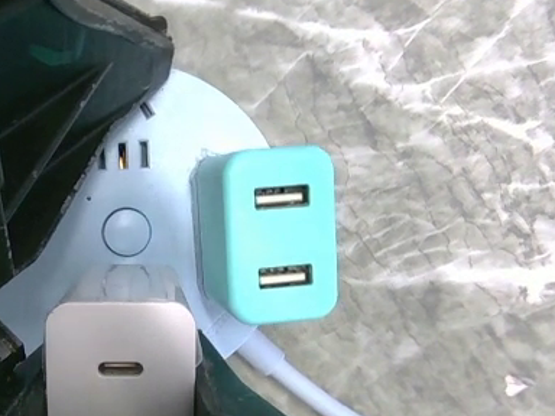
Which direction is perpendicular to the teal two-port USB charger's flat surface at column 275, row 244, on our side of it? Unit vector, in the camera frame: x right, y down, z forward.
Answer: (0.15, 0.13, -0.98)
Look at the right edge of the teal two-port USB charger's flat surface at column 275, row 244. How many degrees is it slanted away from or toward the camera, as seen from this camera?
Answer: away from the camera by 9 degrees
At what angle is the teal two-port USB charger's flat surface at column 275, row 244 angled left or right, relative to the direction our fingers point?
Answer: left by 4 degrees
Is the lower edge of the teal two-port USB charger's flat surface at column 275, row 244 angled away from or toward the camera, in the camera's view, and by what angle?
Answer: away from the camera by 11 degrees
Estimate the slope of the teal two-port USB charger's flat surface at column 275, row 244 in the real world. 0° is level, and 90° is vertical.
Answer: 9 degrees
